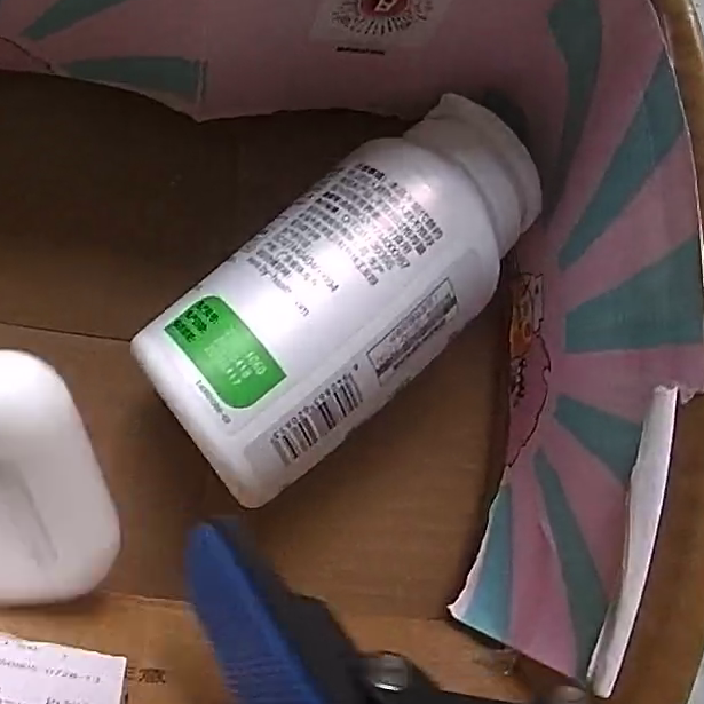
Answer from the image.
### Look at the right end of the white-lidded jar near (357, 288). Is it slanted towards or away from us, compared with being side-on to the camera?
Away.

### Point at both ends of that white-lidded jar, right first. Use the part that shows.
(509, 128) and (190, 439)

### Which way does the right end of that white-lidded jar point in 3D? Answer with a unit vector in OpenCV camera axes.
x=0.71, y=-0.64, z=0.31

